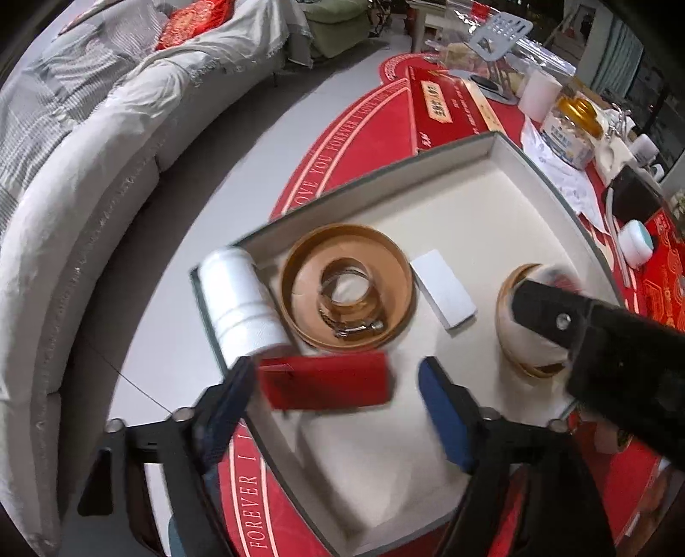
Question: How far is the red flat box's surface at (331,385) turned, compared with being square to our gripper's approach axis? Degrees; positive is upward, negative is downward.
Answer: -11

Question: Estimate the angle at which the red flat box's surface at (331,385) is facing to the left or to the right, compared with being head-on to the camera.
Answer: Right by 2°

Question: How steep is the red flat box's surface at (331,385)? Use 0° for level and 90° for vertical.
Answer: 47°

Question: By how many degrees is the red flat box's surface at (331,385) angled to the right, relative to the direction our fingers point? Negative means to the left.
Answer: 2

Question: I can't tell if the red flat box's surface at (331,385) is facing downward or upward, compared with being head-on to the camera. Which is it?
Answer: Down

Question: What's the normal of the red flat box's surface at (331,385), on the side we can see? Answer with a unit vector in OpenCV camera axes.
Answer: [0.06, 0.40, -0.91]

